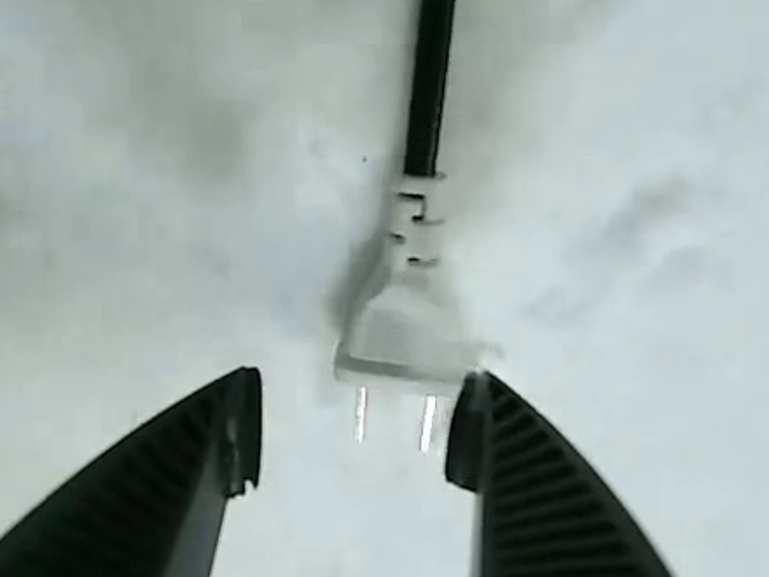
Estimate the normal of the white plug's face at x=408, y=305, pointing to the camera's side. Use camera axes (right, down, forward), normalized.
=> [0.04, 0.50, -0.87]
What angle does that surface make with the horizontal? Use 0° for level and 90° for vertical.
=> 1°
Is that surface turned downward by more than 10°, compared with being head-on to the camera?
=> yes
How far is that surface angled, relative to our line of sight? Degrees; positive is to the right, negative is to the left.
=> 4
